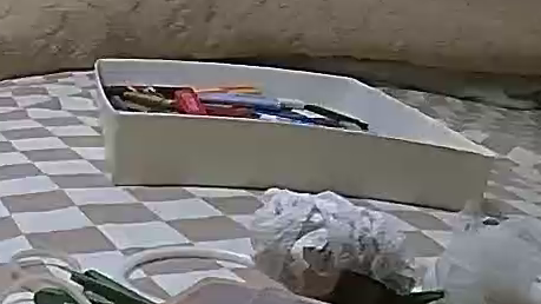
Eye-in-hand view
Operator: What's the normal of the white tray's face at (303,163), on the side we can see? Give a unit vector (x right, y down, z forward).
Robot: [0.23, 0.25, -0.94]
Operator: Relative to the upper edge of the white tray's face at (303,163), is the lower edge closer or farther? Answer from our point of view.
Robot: farther
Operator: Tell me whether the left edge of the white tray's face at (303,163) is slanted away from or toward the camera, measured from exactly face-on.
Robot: toward
